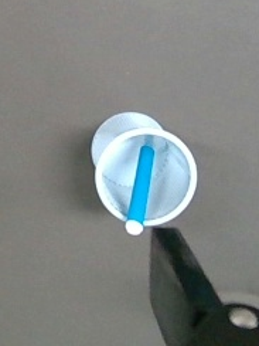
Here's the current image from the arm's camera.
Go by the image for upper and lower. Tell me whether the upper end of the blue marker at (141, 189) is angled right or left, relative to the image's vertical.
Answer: Right
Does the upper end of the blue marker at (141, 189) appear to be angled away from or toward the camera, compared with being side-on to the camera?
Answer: Away
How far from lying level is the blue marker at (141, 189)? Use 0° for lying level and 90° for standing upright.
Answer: 56°
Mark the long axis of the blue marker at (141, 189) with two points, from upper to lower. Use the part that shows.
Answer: (149, 145) and (132, 235)
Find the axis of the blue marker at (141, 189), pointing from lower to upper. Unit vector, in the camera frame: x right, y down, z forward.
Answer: (0.16, -0.72, 0.68)
